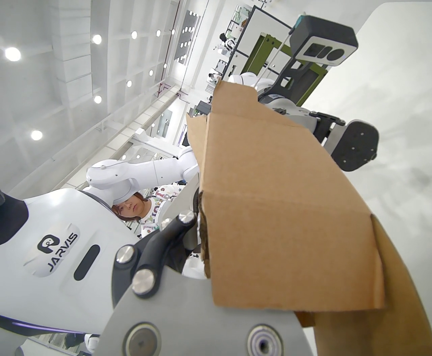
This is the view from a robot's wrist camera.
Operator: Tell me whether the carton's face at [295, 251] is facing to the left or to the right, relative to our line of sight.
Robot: Right.
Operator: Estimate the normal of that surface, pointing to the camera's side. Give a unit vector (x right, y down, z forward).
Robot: (0.08, -0.32, -0.94)
